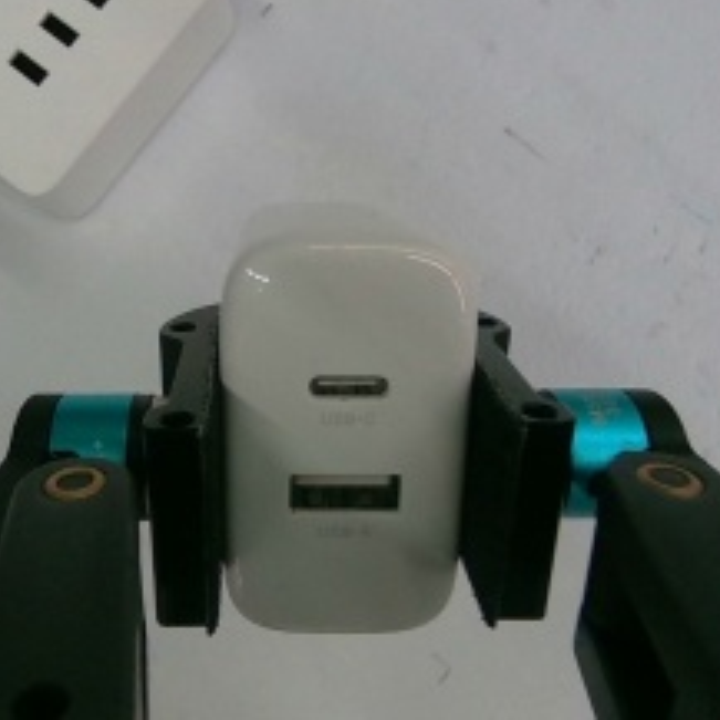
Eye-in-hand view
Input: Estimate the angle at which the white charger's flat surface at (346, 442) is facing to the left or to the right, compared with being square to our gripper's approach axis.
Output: left by 1 degree
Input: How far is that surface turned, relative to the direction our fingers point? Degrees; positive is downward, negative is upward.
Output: -4
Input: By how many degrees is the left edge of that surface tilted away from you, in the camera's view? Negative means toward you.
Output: -7
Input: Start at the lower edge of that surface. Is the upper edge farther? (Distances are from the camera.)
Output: no
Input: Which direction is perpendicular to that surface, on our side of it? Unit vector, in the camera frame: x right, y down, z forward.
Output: [0.14, 0.28, -0.95]
